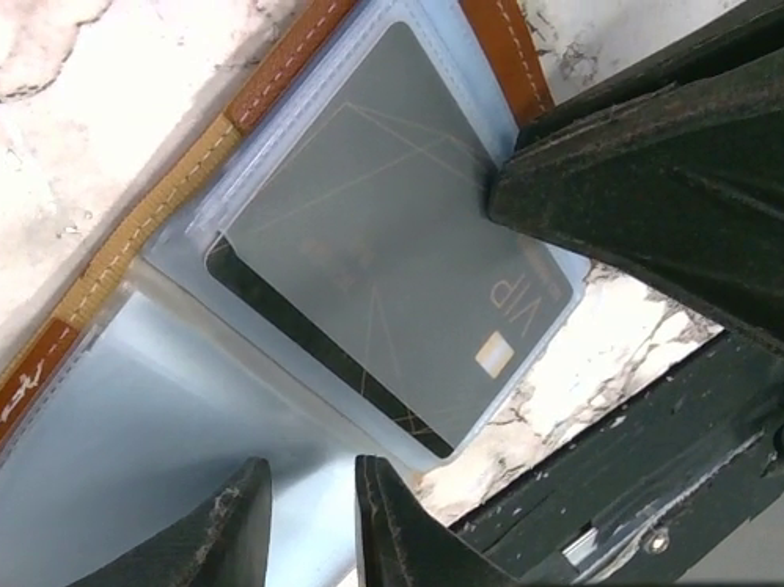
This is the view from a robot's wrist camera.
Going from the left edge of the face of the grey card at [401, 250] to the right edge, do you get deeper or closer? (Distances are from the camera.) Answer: Deeper.
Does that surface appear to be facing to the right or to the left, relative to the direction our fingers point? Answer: Right.
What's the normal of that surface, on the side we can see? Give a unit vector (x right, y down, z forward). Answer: (0.55, 0.31, -0.77)
